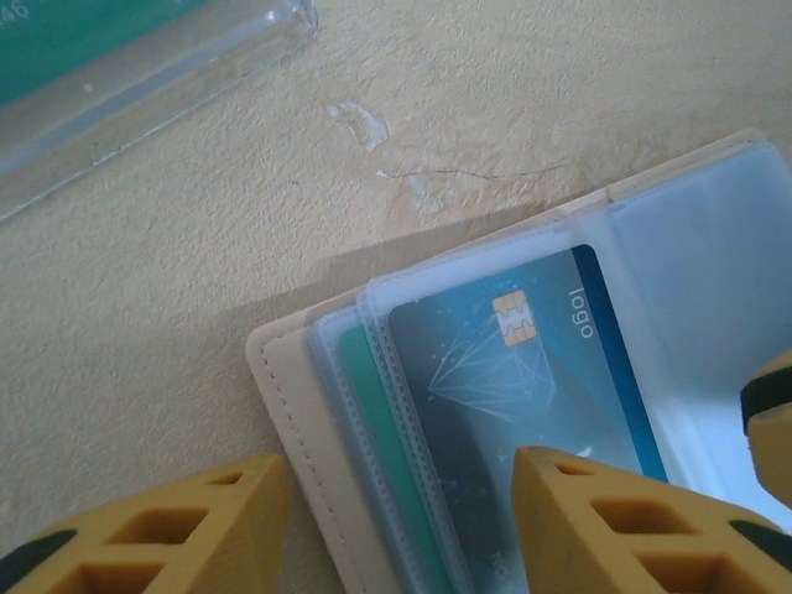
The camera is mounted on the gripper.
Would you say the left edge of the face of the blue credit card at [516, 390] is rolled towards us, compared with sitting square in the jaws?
yes
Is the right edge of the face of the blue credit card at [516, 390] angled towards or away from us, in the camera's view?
away
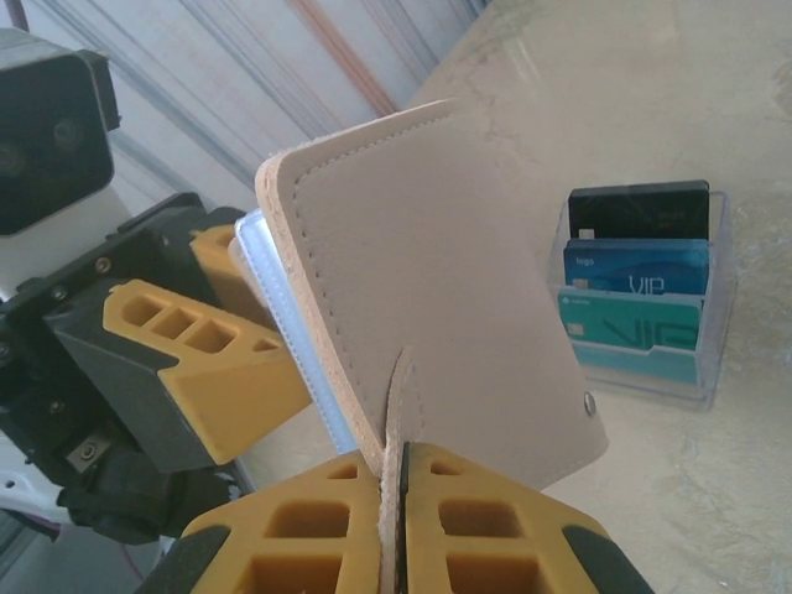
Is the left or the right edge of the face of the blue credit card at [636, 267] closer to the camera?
right
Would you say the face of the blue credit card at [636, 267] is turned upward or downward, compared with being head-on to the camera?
down
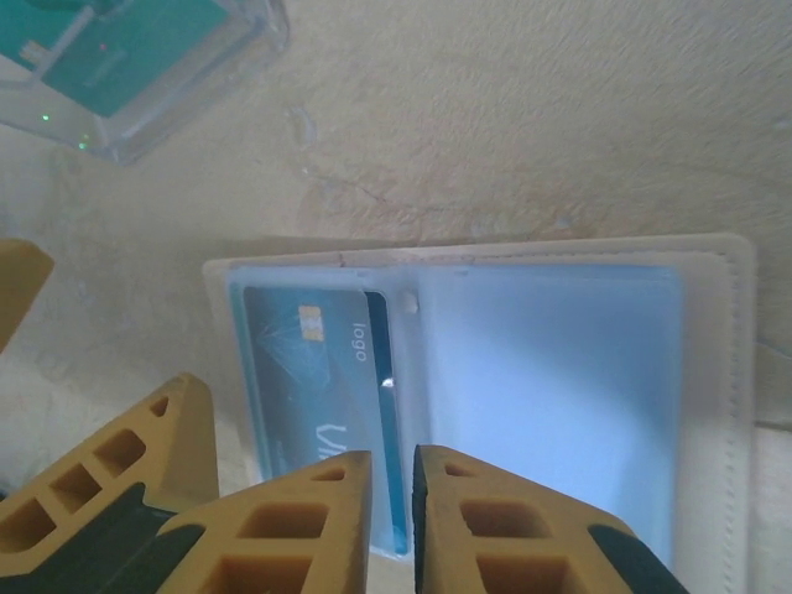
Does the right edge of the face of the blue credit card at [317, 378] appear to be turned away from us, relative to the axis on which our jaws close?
no
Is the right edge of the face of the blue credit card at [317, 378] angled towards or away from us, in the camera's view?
towards
